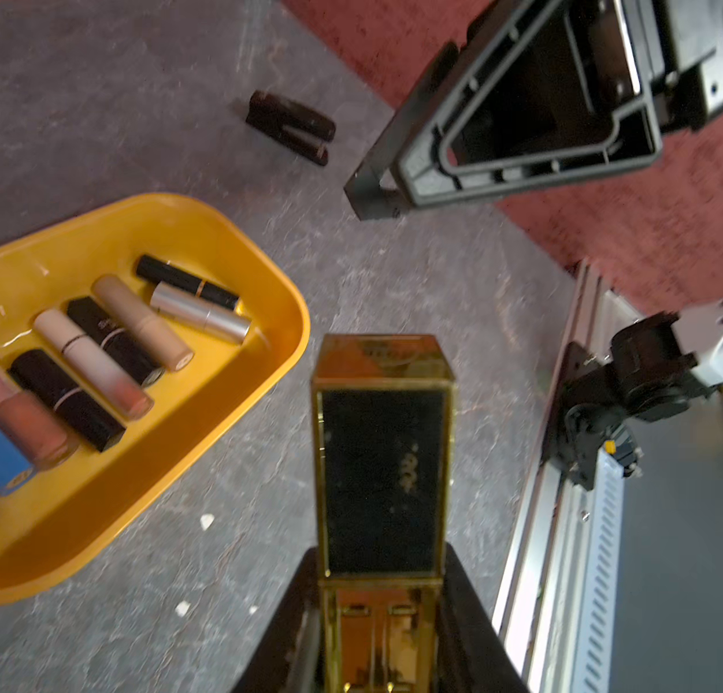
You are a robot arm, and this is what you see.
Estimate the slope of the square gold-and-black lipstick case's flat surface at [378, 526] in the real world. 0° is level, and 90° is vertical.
51 degrees
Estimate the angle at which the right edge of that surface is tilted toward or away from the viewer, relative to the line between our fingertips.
1 degree away from the viewer
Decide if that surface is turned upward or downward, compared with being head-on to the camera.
Downward
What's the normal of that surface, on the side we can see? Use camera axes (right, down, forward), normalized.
(-0.02, 0.27, -0.96)
